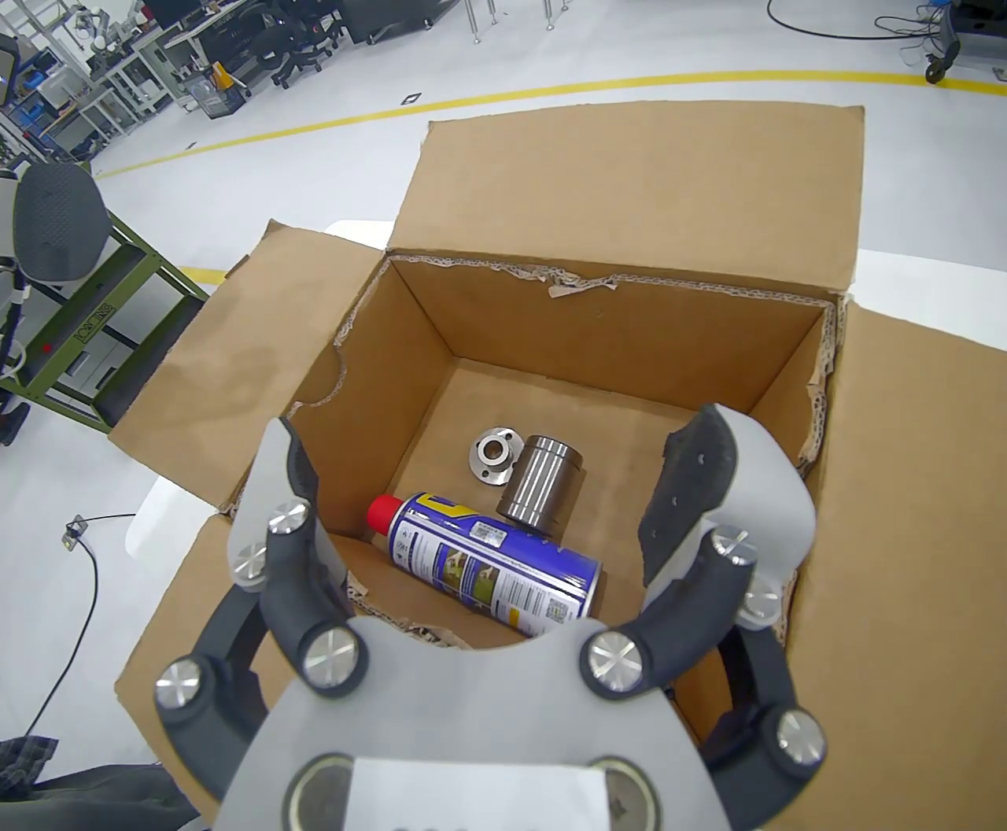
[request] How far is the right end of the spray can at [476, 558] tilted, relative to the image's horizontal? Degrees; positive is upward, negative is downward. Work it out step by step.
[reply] Ends: right [589, 611]; left [369, 508]
Result: -25
